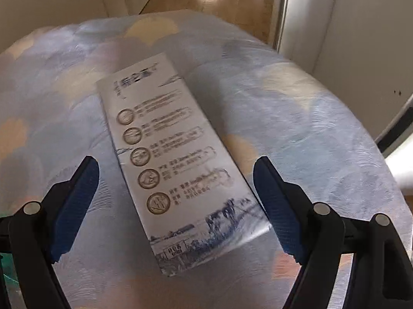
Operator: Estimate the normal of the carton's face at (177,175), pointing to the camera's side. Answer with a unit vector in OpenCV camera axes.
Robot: (-0.05, -0.38, -0.92)
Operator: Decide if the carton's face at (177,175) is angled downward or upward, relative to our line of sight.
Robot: Upward
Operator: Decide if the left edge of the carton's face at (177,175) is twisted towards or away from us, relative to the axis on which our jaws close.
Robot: Away from us
